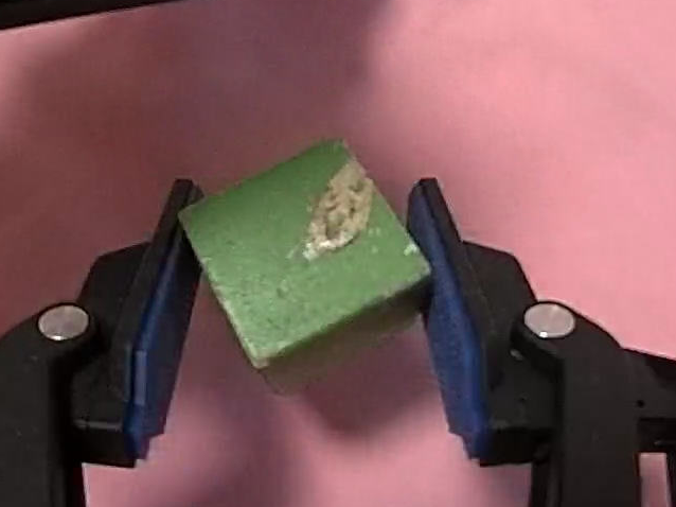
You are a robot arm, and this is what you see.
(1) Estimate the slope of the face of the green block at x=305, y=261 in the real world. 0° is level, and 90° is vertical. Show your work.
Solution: Normal (right, down, forward): x=-0.08, y=-0.38, z=-0.92
Up: x=-0.04, y=-0.30, z=-0.95
Result: 6°
